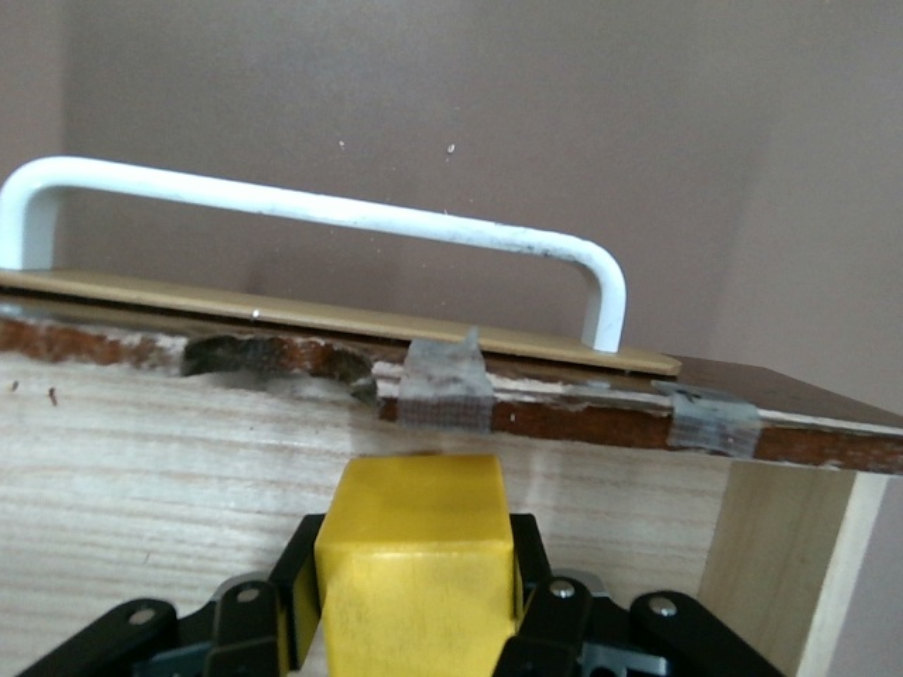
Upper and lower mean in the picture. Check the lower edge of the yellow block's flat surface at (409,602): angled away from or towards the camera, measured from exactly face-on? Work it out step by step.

Normal (right, down, forward): [-0.02, 0.18, -0.98]
Result: Away.

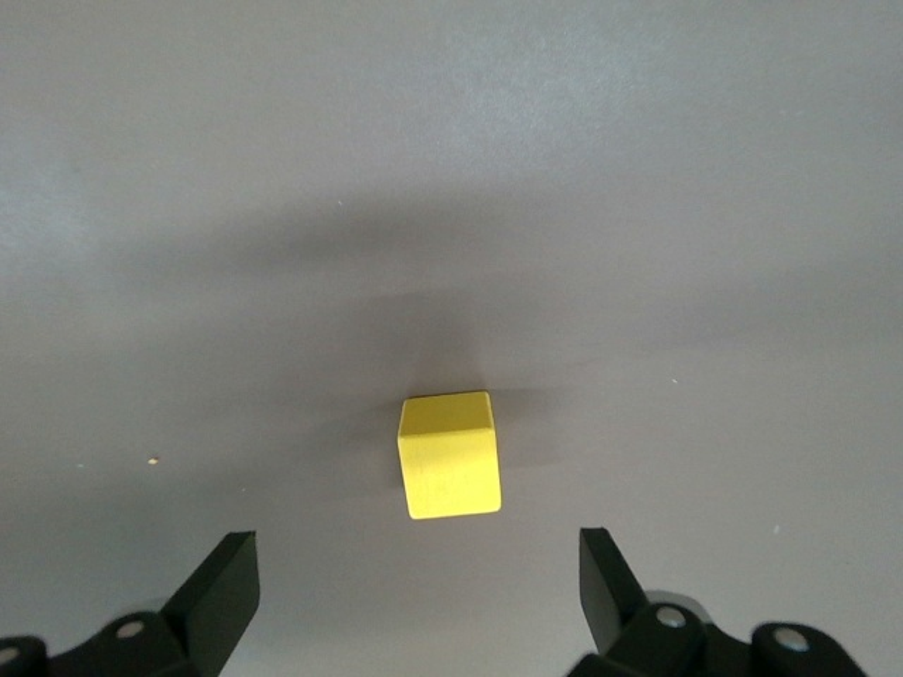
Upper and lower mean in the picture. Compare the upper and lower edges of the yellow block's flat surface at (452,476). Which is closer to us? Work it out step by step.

Normal (right, down, forward): [-0.05, 0.30, -0.95]
Result: Upper.

